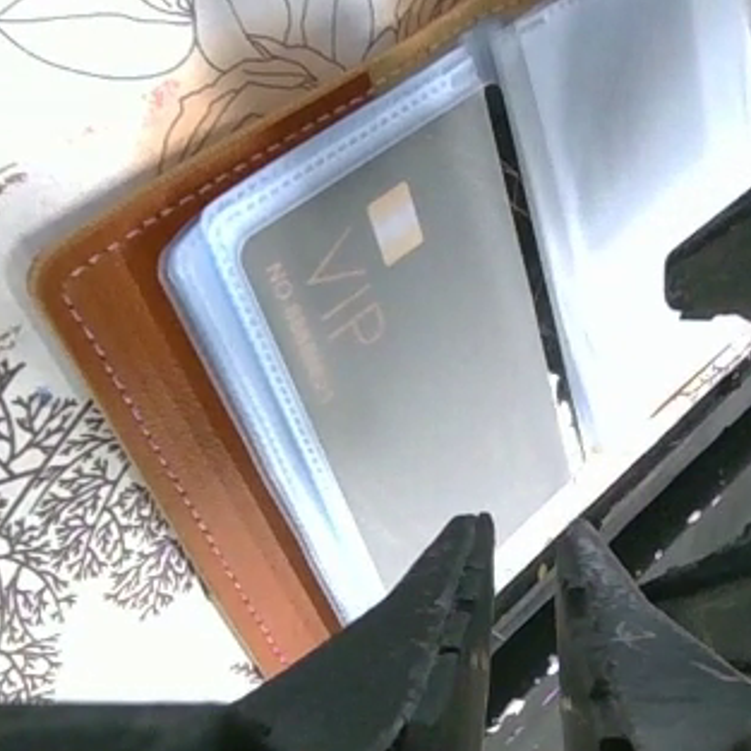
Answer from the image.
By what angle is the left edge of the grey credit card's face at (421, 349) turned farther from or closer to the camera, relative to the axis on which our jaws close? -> Closer to the camera by 47°.
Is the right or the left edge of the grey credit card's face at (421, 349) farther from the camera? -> The right edge.
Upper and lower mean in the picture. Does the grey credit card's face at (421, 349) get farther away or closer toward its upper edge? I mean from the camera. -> Closer.
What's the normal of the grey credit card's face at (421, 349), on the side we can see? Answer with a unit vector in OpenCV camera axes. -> [0.63, 0.30, -0.72]
